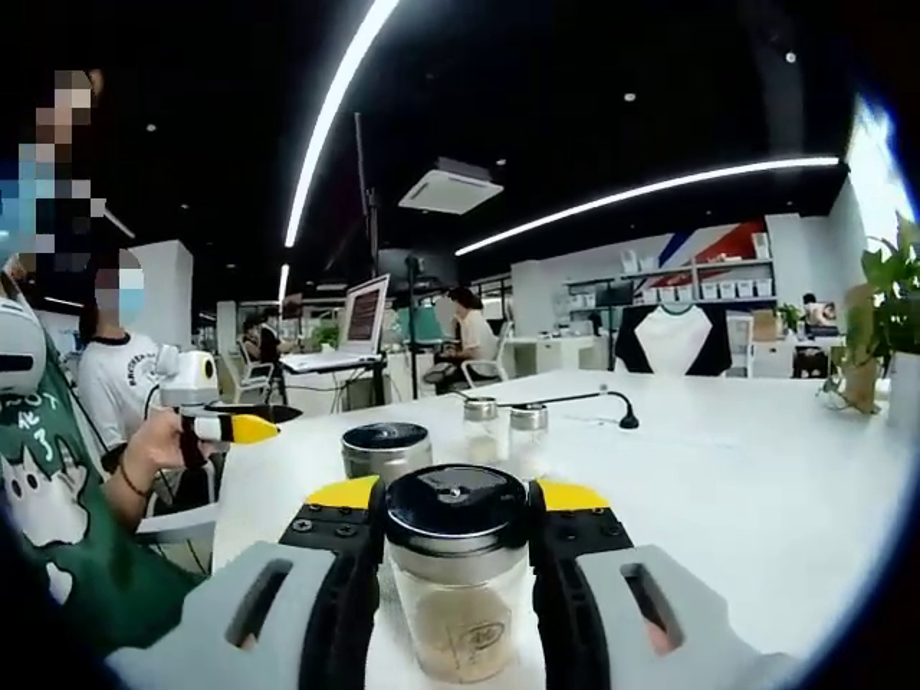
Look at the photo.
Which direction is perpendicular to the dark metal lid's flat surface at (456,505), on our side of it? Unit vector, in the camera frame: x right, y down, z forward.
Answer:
[0.01, -0.99, -0.16]
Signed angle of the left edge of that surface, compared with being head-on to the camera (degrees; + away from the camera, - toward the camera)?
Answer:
-1
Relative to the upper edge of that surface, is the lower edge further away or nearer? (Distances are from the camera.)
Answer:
nearer
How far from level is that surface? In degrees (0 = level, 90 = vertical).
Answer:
8 deg
